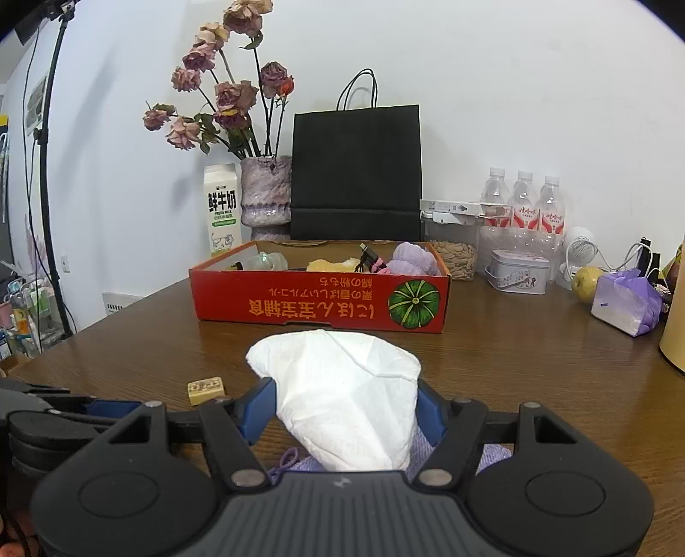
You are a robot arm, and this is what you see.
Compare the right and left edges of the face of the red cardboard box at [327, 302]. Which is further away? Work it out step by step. Normal (right, down, forward): (-0.15, 0.32, -0.94)
Result: The left edge
